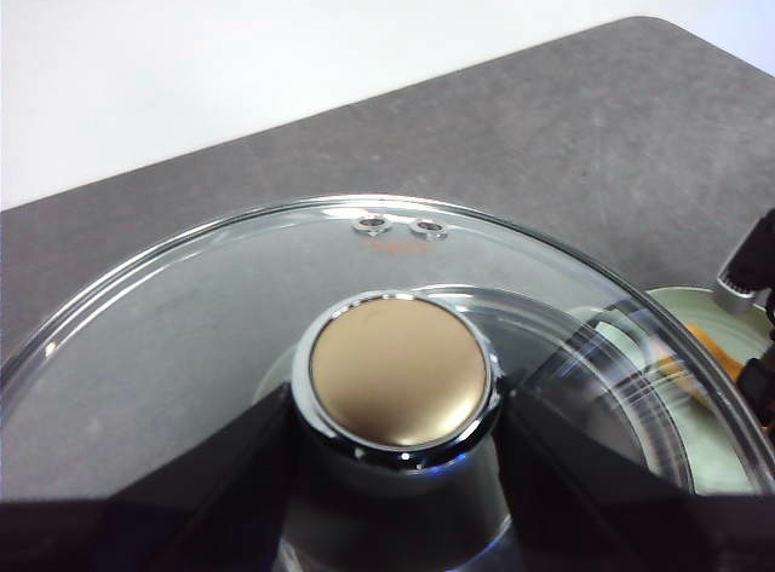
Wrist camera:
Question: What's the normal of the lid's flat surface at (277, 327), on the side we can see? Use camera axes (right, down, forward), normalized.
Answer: (0.06, -0.62, -0.78)

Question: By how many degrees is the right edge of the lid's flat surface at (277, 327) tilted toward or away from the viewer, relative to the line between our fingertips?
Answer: away by 4°

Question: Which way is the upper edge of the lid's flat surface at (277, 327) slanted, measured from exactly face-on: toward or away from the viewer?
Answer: away

